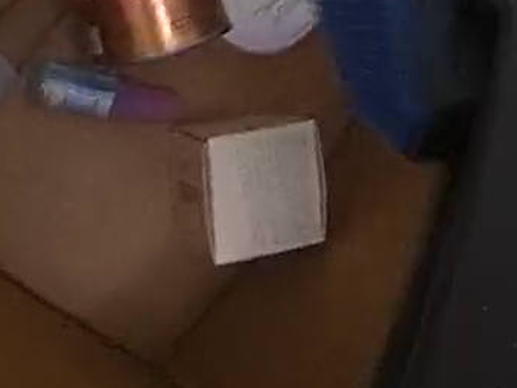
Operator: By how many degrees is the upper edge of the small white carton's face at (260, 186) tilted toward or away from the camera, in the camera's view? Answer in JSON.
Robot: {"direction": "toward", "degrees": 9}
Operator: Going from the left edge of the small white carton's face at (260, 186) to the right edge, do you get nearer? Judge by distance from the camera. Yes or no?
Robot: no
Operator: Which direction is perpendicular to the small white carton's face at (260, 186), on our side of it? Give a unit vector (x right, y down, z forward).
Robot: x=0.25, y=0.16, z=-0.96
